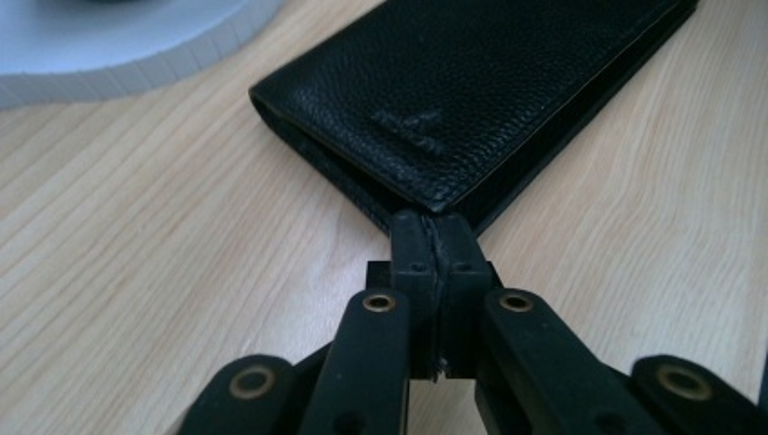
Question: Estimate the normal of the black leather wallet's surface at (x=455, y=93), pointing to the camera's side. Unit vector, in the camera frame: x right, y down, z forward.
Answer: x=-0.07, y=-0.50, z=-0.86

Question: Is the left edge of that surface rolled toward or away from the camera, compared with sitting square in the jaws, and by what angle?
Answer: 4 degrees away.

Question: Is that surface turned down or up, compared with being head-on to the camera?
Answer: Up.

